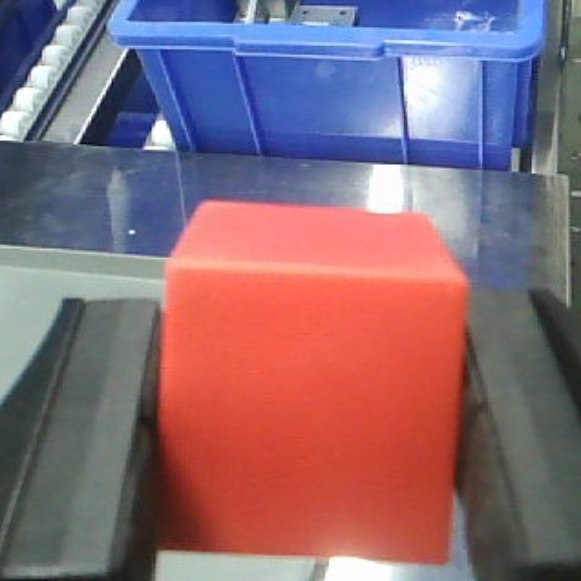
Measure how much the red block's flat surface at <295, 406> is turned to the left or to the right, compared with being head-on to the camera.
Right by 3°
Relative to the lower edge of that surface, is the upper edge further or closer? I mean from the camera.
Closer
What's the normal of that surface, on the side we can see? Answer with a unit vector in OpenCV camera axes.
[0.04, 0.29, -0.96]
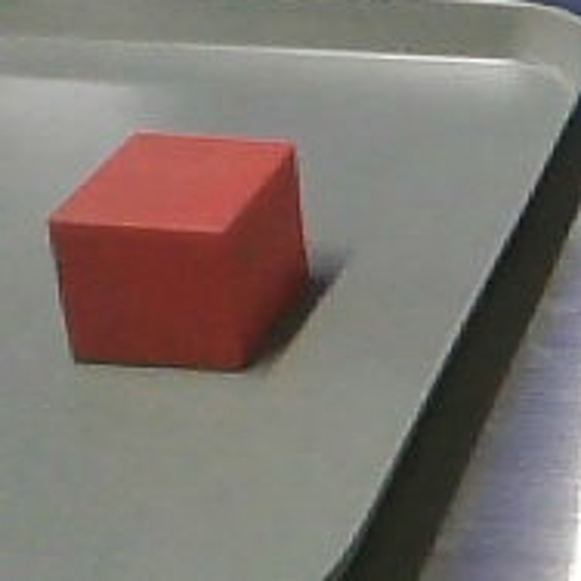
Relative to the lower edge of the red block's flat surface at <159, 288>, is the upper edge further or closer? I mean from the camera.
Closer
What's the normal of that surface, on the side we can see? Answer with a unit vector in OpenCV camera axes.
[-0.32, 0.57, -0.75]
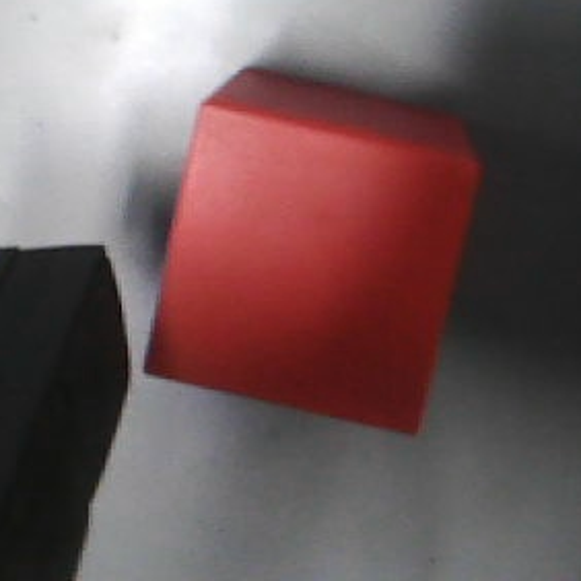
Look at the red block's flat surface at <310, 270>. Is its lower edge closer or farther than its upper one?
Farther
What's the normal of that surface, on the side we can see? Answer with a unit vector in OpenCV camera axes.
[-0.08, 0.22, -0.97]
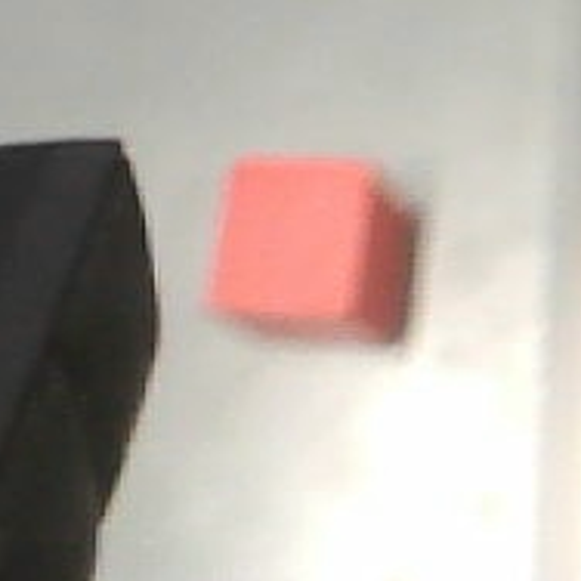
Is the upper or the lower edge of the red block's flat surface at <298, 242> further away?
Upper
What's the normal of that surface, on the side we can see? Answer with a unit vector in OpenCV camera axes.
[-0.23, -0.25, -0.94]
